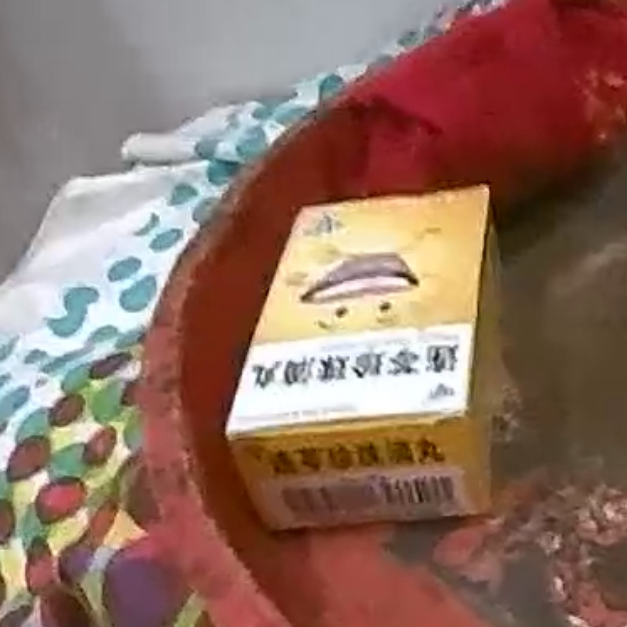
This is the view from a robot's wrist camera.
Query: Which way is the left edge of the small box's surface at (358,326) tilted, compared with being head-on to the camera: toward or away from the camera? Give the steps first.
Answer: Normal (right, down, forward): x=-0.24, y=-0.79, z=-0.57
Result: away from the camera
